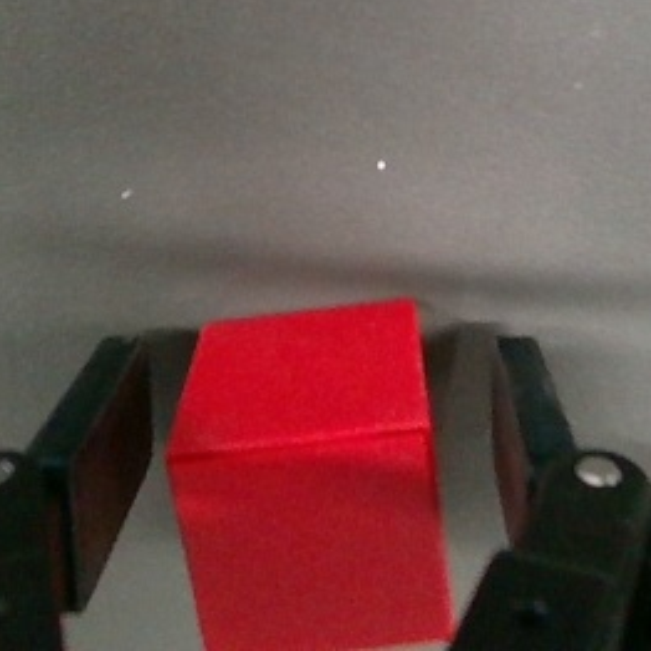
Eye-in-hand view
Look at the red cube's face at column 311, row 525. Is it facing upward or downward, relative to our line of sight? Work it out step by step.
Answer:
Normal (right, down, forward): (0.03, 0.44, -0.90)
Result: downward
